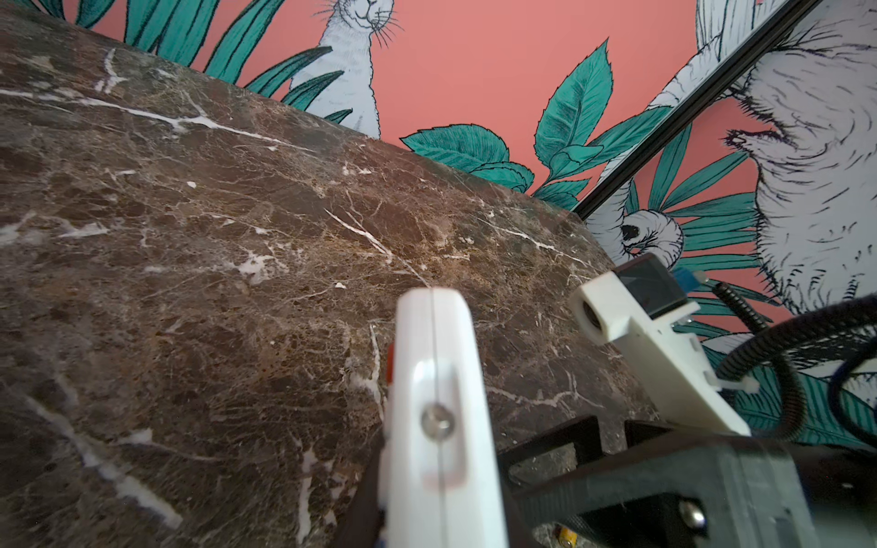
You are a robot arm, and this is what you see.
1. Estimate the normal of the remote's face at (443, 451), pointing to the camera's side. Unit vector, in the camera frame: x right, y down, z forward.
[0.02, -0.60, -0.80]
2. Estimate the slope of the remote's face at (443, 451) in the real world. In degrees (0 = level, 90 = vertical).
31 degrees.
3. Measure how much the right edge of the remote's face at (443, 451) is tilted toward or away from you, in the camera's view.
2 degrees away.
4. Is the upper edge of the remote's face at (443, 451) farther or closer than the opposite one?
Farther.
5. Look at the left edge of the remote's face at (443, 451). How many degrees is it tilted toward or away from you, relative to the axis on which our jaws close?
0 degrees.
